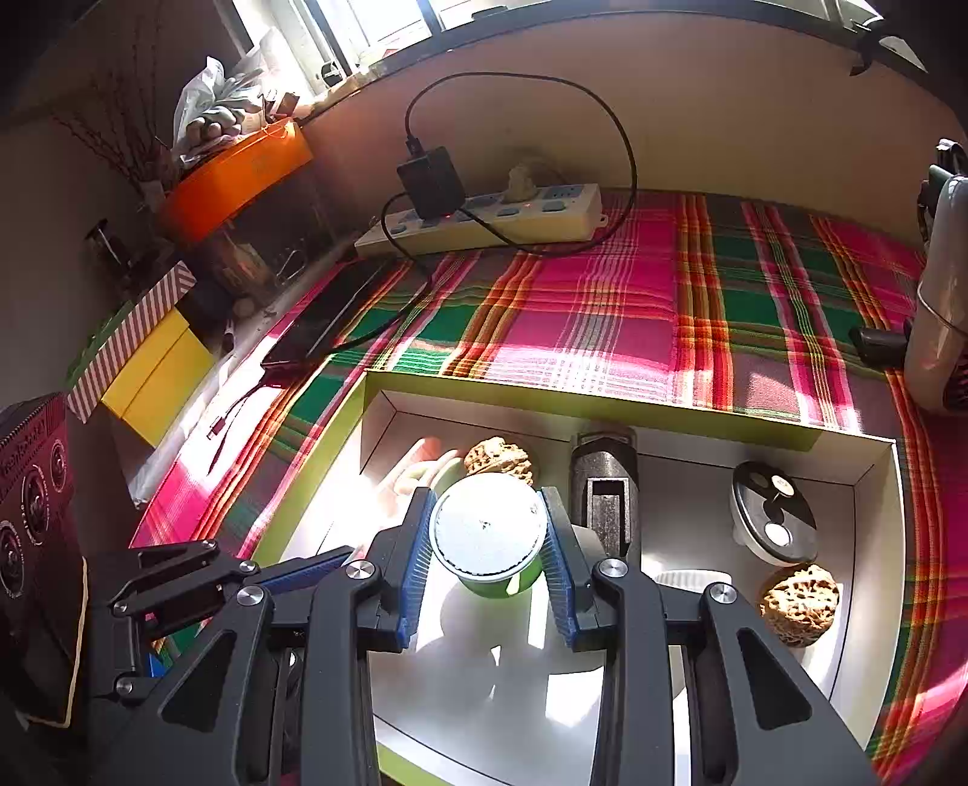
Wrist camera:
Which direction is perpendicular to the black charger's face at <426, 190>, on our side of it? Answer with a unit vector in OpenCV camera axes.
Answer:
[-0.23, 0.78, -0.58]
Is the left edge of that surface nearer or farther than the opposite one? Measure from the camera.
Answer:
farther
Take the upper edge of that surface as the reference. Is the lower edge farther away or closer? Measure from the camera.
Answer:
farther away
